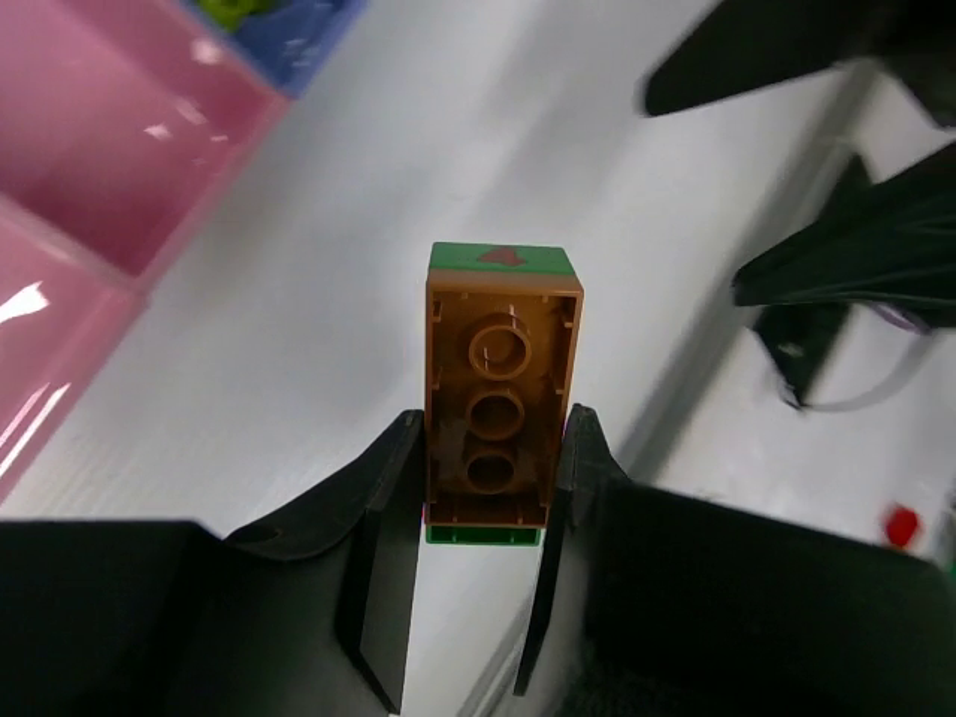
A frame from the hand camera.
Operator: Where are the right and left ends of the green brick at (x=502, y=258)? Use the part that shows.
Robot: (x=575, y=263) and (x=429, y=253)
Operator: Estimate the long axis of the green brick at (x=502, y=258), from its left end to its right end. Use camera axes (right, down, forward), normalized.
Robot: x=1.00, y=0.05, z=0.06
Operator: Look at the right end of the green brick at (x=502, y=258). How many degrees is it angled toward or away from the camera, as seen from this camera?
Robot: 5 degrees away from the camera
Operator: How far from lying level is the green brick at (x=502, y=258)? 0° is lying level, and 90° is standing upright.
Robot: 30 degrees
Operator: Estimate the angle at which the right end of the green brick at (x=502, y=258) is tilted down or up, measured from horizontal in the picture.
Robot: 4 degrees down
